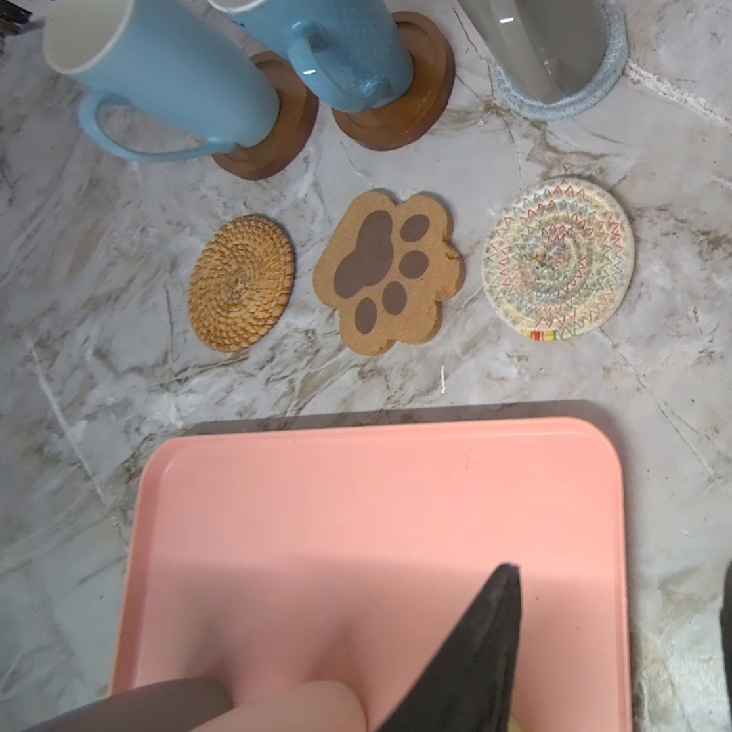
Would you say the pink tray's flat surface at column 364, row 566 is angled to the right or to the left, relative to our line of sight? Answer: Left
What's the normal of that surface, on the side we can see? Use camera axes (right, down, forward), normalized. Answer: x=-0.69, y=-0.12, z=-0.72
